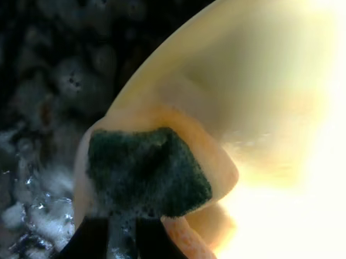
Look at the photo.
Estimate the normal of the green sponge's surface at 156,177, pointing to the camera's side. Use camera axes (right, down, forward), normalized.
[0.38, 0.11, -0.92]

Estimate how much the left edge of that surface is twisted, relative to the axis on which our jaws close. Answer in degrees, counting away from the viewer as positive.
-10

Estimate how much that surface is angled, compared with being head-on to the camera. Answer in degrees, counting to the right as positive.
19

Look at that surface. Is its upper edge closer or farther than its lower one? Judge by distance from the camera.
closer

